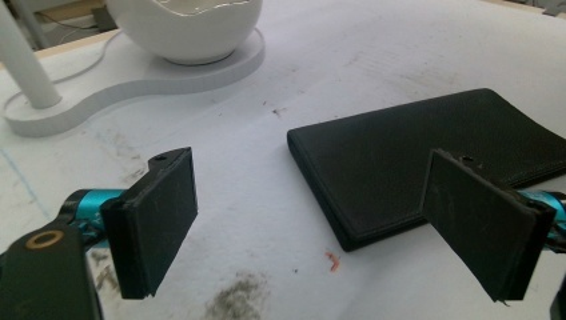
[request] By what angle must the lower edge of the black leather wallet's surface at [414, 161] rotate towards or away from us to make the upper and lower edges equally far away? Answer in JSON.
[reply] {"turn": "away", "degrees": 46}
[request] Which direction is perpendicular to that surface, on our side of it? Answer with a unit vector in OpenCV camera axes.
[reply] [0.02, -0.69, -0.72]
